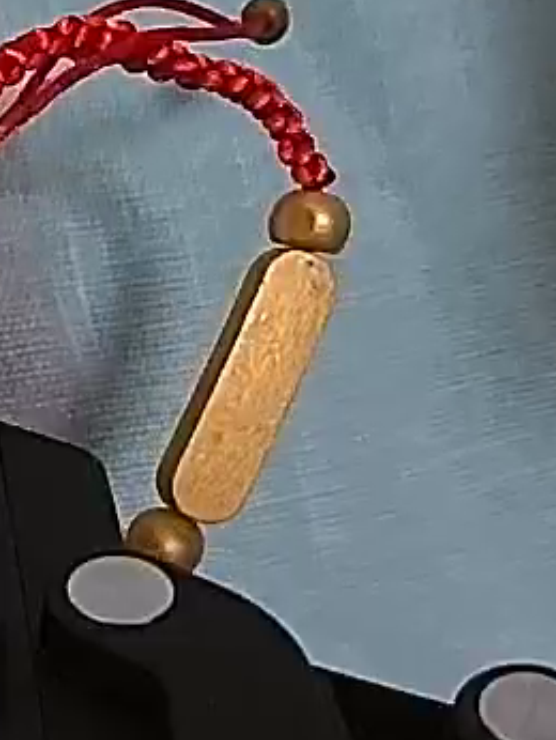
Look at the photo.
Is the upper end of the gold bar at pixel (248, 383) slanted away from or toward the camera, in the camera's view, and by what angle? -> away by 5°
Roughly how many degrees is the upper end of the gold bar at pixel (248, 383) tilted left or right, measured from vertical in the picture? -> right by 24°
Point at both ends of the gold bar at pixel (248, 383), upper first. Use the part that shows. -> (306, 249) and (185, 516)
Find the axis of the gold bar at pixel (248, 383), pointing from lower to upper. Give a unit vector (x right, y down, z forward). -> x=0.40, y=-0.91, z=0.11
